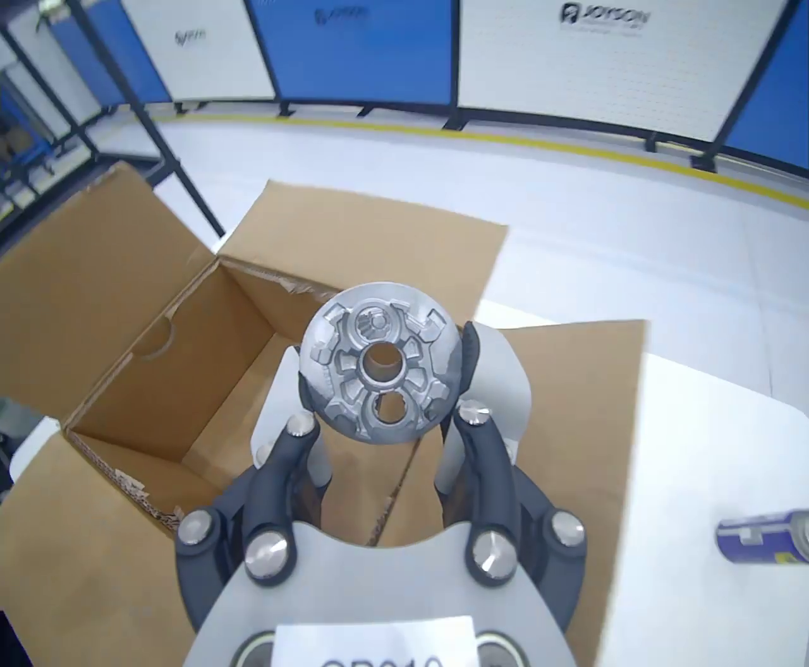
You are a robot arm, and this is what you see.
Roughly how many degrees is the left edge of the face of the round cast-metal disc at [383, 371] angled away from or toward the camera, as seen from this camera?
Away by 6 degrees

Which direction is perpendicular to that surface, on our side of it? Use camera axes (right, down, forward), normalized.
(-0.04, 0.04, -1.00)

